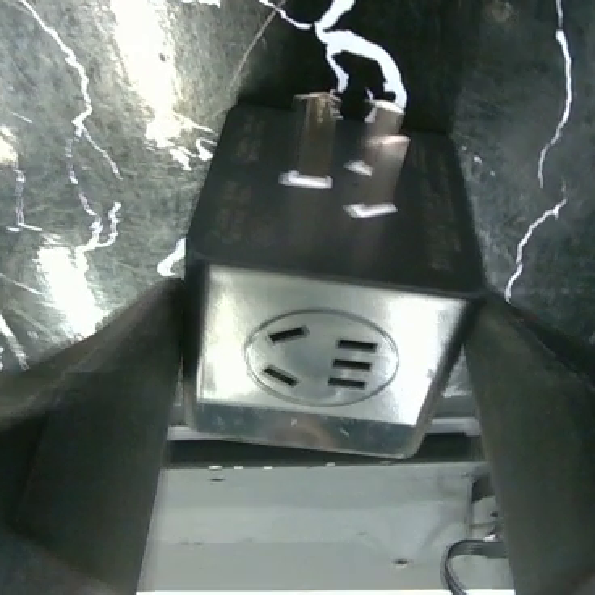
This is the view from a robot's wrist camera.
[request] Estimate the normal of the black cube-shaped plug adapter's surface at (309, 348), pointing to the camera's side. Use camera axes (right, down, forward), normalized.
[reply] [-0.06, 0.69, -0.72]
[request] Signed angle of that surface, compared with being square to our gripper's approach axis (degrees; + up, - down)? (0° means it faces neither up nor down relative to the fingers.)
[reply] 13
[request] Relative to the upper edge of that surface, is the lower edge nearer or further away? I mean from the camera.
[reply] Further away
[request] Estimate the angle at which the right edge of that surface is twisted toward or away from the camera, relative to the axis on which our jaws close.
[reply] Toward by 1°
